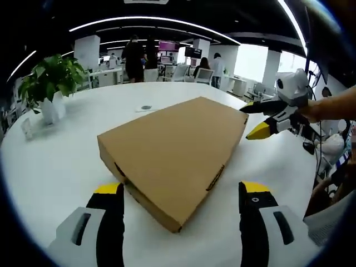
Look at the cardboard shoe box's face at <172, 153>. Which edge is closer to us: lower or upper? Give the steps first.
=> Normal (right, down, forward): (0.10, -0.82, -0.57)
Result: The lower edge
